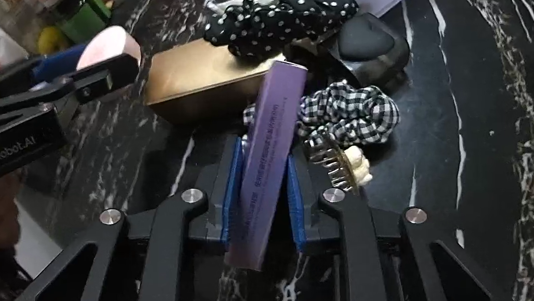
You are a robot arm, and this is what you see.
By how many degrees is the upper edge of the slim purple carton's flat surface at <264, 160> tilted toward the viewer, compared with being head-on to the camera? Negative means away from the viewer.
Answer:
4
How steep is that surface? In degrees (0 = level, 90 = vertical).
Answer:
27°
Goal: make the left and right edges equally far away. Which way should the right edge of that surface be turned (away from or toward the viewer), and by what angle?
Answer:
0°
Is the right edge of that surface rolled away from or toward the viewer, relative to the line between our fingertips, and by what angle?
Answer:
1° toward
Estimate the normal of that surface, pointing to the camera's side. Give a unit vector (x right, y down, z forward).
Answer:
x=0.01, y=0.03, z=-1.00
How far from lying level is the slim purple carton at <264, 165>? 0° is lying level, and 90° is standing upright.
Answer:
17°
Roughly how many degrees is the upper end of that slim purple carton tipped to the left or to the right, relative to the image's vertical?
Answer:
11° right
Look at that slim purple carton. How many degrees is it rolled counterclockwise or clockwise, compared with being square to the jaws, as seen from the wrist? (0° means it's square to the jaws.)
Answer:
12° CW
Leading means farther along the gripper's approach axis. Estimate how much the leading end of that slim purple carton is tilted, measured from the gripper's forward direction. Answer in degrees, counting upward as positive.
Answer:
61
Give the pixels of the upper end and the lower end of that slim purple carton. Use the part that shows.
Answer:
<284, 61> and <243, 268>
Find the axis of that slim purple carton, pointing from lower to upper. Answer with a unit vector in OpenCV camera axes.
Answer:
x=0.18, y=-0.98, z=-0.04
